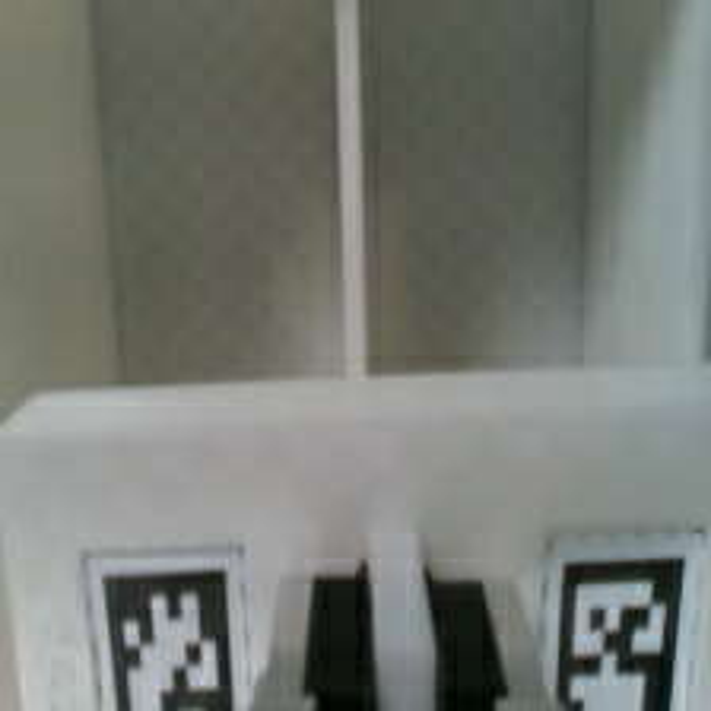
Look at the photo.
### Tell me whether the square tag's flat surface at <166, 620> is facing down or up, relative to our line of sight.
down

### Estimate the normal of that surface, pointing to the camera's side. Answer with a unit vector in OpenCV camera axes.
x=0.03, y=0.31, z=-0.95

